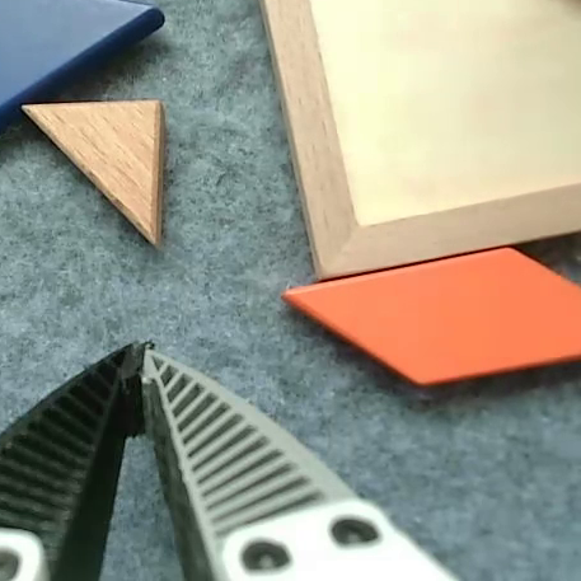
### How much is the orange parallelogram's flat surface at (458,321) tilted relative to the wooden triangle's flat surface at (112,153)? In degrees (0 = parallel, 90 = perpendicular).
1 degree.

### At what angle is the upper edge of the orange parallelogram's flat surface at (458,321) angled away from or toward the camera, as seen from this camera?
Away by 2 degrees.

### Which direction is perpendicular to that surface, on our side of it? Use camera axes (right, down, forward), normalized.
(0.05, -0.08, -1.00)

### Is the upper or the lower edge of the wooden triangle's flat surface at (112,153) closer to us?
Lower.

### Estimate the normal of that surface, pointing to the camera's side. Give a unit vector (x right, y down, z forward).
(0.06, -0.09, -0.99)

